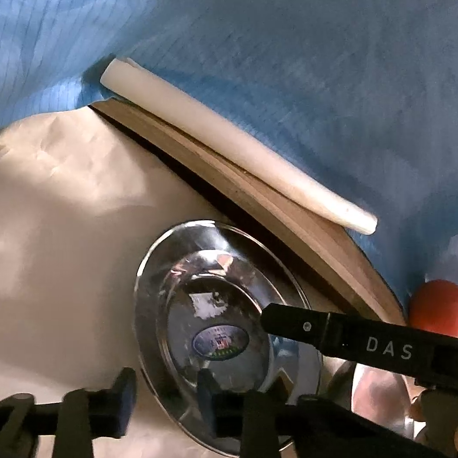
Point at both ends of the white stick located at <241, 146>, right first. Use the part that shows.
<366, 241> and <103, 73>
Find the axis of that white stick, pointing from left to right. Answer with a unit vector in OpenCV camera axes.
[0.80, 0.44, 0.42]
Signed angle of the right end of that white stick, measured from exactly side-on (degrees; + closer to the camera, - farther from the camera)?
-24
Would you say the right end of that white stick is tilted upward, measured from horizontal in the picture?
No
